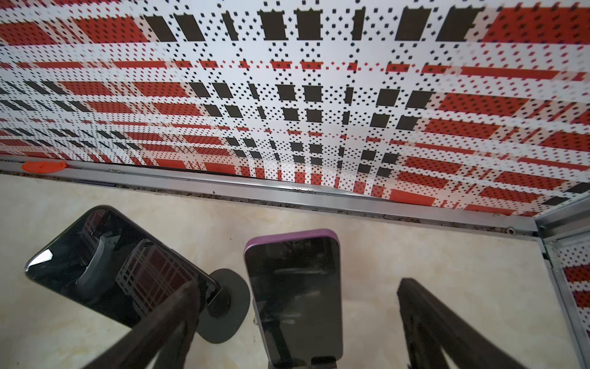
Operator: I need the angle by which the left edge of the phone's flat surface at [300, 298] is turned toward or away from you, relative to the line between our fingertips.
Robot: 2° toward me
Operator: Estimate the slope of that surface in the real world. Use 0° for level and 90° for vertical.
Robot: 53°
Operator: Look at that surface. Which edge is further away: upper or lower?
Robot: the lower edge
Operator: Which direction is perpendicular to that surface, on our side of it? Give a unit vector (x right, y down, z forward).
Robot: x=0.04, y=0.42, z=-0.91
